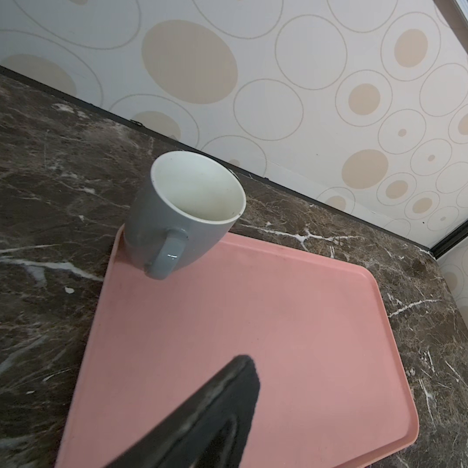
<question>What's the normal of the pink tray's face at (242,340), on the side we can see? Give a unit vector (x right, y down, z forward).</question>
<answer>[0.45, -0.56, -0.70]</answer>
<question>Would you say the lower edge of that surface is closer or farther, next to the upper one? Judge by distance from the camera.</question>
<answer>Closer.</answer>
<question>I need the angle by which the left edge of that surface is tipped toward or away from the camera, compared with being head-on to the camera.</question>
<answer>Toward the camera by 29°.</answer>
